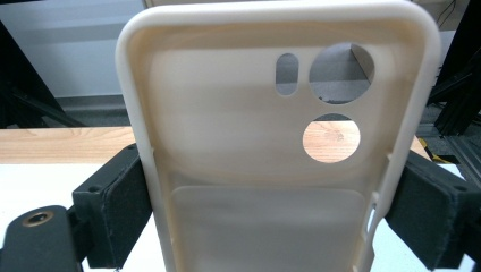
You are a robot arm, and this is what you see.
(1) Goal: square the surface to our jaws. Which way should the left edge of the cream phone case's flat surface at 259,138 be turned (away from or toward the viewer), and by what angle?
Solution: Turn it 2° toward the viewer
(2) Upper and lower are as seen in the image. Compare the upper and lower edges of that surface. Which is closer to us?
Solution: The upper edge
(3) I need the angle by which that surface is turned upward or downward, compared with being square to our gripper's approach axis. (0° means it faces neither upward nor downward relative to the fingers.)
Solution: 7° downward
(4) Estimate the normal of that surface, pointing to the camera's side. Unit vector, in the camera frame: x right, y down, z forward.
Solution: [-0.03, 0.42, -0.91]
